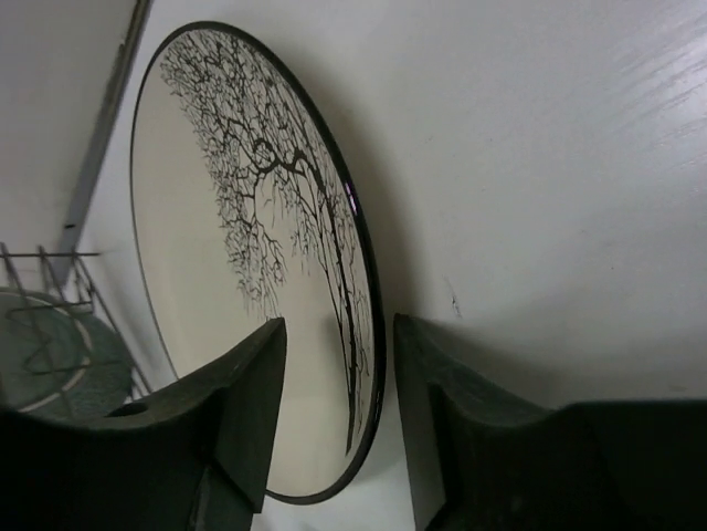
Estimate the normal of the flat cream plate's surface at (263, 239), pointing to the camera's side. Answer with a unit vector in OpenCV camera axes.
(-0.74, 0.18, -0.65)
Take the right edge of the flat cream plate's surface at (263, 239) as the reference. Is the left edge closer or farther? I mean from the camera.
farther
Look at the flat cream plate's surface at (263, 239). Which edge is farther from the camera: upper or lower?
the lower edge
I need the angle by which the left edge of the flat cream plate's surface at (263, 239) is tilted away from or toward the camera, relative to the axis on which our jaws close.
away from the camera by 47°
